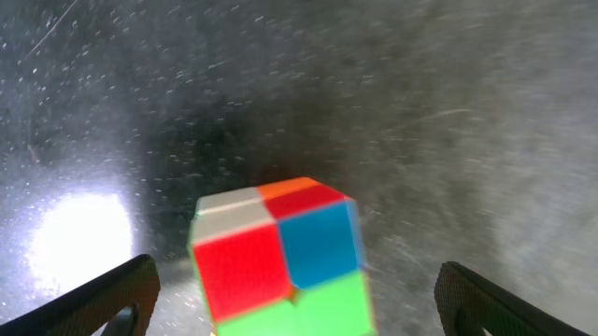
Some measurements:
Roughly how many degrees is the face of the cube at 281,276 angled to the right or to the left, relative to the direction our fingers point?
20 deg right
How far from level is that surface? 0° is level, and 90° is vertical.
3 deg
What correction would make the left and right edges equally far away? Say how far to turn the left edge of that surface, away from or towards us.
turn it 16 deg away from us
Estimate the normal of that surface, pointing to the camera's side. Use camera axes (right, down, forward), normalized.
(0.30, 0.06, -0.95)
